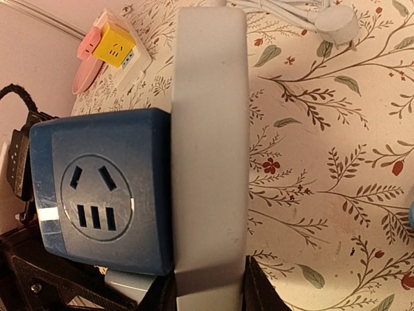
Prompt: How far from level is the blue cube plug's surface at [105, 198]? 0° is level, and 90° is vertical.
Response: 38 deg

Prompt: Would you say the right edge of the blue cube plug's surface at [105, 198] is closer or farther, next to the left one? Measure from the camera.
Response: Closer

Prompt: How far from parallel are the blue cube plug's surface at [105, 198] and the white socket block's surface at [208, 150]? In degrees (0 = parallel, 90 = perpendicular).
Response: 3 deg

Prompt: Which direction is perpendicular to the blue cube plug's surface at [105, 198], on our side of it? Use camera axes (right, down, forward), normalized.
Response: x=-0.08, y=0.05, z=-1.00

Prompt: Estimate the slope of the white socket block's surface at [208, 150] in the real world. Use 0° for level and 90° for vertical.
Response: 40 deg

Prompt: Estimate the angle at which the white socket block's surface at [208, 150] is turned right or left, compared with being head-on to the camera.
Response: 1 deg left

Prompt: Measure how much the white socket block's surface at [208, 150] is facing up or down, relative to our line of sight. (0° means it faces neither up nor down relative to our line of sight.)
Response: 0 deg

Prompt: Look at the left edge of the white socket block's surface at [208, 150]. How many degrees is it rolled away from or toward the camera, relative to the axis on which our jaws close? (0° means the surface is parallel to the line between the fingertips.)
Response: 1 deg away

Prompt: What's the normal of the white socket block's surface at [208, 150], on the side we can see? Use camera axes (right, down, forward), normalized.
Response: x=-0.03, y=0.02, z=-1.00

